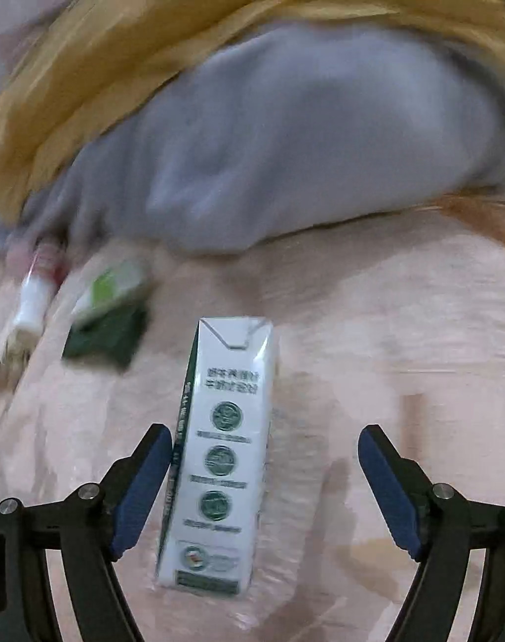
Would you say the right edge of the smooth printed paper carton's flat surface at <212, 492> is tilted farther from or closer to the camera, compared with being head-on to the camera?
closer

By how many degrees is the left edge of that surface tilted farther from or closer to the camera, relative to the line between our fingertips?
5 degrees farther

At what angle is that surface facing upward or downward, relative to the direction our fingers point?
38 degrees up

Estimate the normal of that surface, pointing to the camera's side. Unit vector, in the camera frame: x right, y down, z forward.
x=-0.11, y=-0.48, z=-0.87

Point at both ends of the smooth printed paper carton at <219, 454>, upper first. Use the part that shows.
<239, 314> and <203, 592>

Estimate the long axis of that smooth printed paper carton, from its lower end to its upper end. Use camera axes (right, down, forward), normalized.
x=0.12, y=-0.88, z=0.46

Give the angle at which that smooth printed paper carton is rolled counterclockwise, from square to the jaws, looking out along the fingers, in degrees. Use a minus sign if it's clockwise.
-8

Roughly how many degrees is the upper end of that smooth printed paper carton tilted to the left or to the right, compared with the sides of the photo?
7 degrees right

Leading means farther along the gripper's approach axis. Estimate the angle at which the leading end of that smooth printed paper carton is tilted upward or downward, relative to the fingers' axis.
53 degrees up

